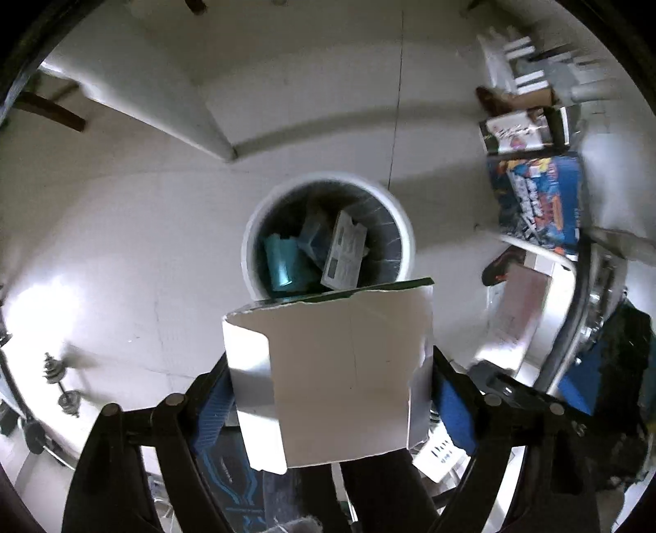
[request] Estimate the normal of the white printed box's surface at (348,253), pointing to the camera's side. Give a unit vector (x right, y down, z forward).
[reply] (0.60, -0.15, -0.79)
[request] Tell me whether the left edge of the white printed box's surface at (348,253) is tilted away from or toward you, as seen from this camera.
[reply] Toward
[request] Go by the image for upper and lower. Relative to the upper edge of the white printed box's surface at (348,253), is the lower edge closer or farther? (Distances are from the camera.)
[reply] Closer
